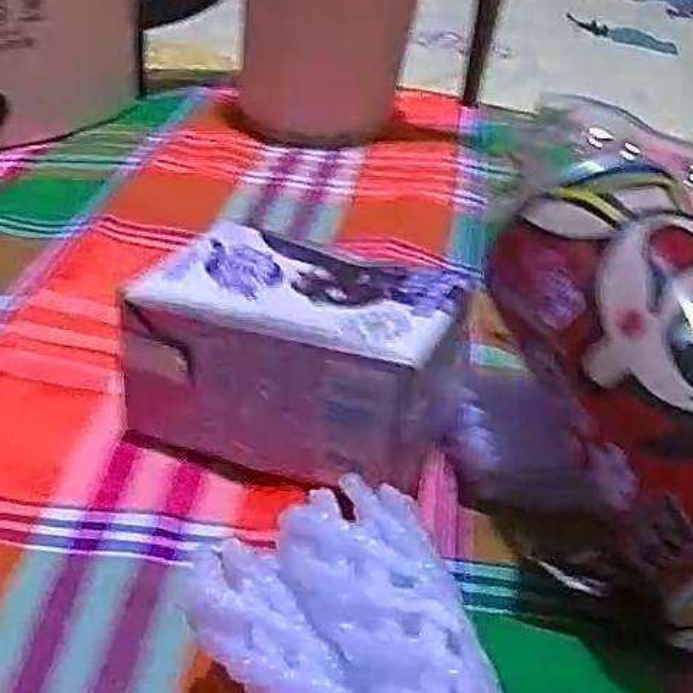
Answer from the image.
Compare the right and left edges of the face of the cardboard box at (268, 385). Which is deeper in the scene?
The left edge.
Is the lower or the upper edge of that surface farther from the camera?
The lower edge.
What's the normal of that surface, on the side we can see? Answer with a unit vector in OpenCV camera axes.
(-0.35, 0.40, -0.84)
